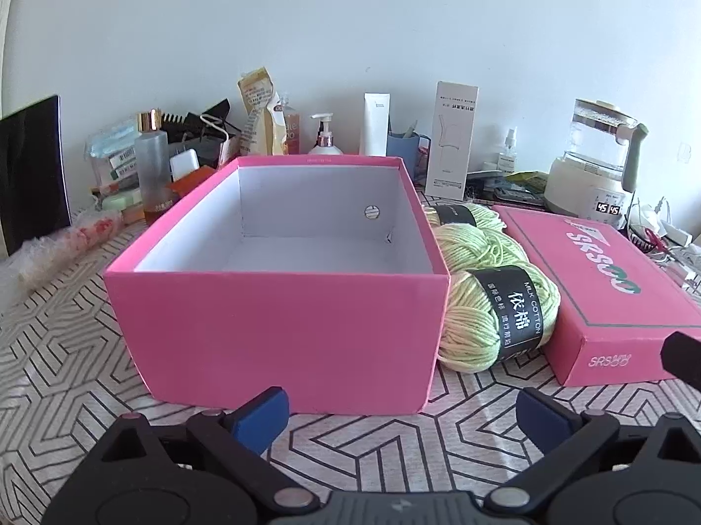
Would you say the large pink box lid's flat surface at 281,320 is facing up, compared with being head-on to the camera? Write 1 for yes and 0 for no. 0
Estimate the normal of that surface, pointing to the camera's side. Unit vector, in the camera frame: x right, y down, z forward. (-0.03, 0.47, -0.88)
